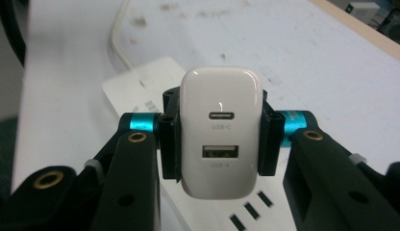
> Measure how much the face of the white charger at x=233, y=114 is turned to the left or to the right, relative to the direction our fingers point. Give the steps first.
Normal (right, down, forward): [0.05, 0.12, -0.99]
Fingers: [-0.02, -0.31, 0.95]
Result: Right by 2°
